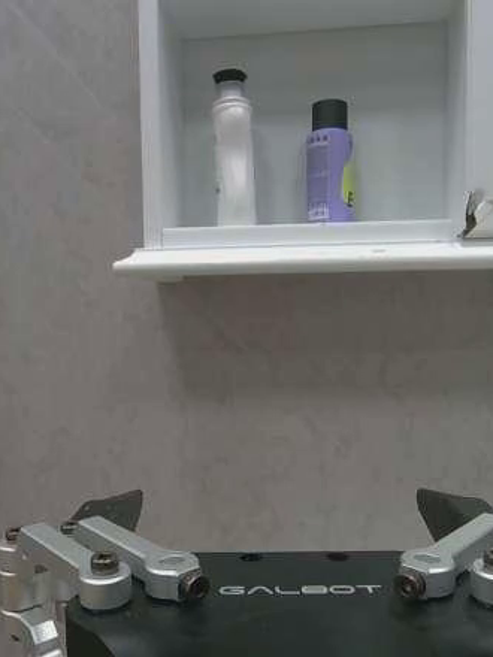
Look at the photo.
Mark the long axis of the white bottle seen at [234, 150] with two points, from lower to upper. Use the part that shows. [238, 225] and [229, 69]
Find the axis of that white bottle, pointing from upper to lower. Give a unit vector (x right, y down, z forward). (0.05, 1.00, 0.01)
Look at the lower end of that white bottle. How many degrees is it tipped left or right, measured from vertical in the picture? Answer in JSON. {"direction": "right", "degrees": 3}
